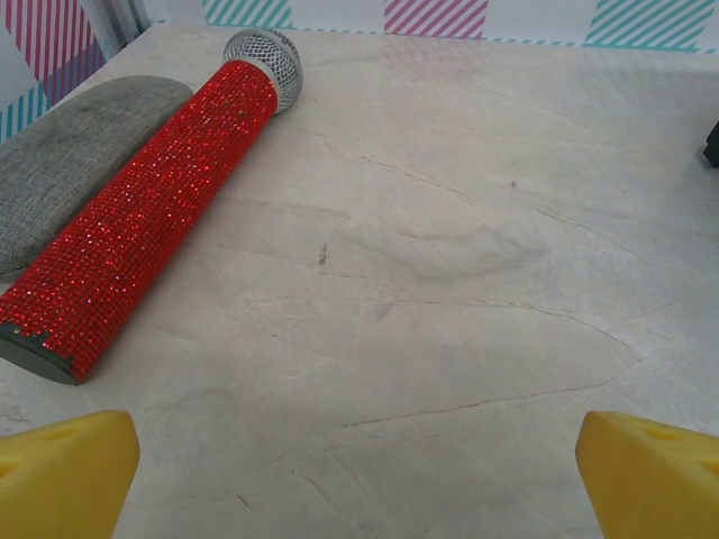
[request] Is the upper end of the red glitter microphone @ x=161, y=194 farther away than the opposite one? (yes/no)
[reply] Yes.
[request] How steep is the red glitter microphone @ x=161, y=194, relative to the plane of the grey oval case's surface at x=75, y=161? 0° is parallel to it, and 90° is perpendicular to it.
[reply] 1°.
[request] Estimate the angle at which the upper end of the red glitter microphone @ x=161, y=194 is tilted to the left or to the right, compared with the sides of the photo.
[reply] To the right by 39°.
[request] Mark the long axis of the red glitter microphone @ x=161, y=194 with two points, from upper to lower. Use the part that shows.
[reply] x=289, y=39 and x=21, y=367
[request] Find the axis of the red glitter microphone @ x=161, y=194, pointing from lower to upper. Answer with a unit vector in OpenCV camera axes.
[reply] (0.28, -0.76, 0.59)
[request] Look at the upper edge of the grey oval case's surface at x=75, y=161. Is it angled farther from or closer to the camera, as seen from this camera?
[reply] Farther from the camera.
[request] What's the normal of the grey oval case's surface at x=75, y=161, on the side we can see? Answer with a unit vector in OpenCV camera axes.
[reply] (0.08, -0.61, -0.79)
